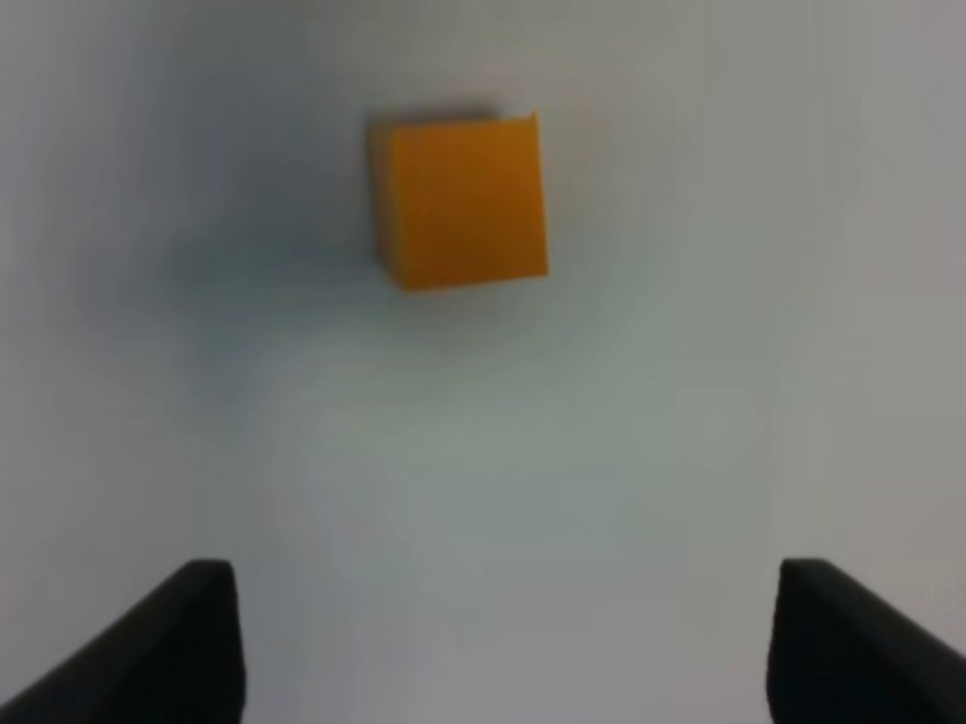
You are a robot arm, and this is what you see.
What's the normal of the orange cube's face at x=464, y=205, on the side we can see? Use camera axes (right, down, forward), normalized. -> (0.19, 0.14, -0.97)
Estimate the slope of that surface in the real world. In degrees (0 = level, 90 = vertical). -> 3°
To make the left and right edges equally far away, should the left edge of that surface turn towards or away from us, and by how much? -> turn it 10° away from us
